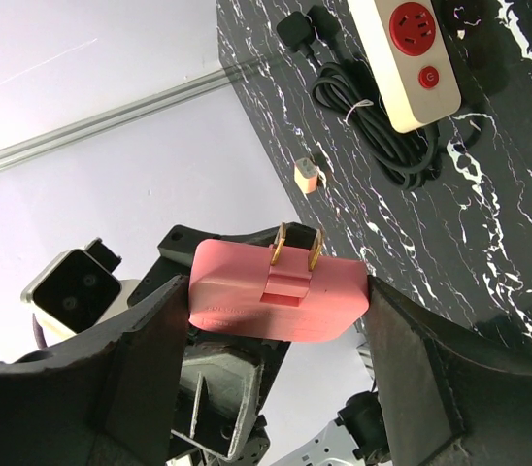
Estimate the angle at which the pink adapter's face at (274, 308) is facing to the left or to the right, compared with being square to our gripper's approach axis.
1° to the left

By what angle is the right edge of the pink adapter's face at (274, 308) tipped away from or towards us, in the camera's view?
3° towards us

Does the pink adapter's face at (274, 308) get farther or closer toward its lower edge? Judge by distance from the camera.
farther

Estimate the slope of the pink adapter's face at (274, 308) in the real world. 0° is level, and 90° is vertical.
63°

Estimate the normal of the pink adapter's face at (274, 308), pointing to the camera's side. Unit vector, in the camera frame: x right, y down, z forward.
(-0.05, 0.70, -0.71)

